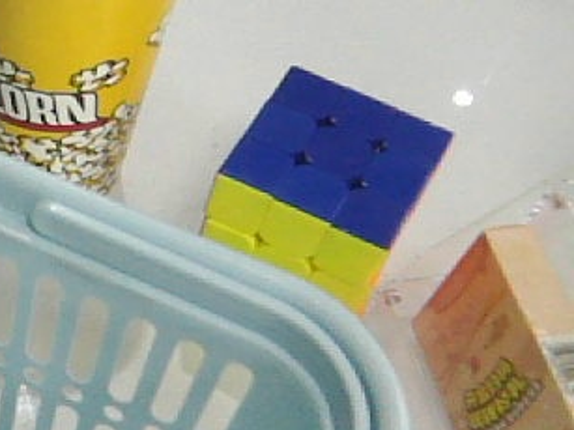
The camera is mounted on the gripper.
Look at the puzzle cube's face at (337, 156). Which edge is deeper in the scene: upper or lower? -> Upper
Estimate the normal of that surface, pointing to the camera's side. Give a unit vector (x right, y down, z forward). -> x=0.28, y=-0.62, z=-0.73
